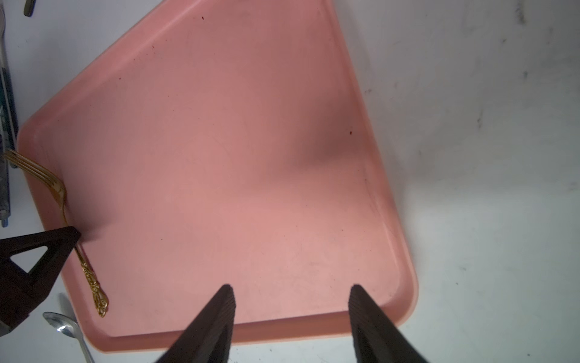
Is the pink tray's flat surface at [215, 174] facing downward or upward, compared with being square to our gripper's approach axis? up
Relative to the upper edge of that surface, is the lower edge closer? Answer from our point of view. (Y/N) N
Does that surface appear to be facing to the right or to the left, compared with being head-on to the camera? left
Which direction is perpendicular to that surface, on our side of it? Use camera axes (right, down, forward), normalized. [-0.29, 0.14, -0.95]
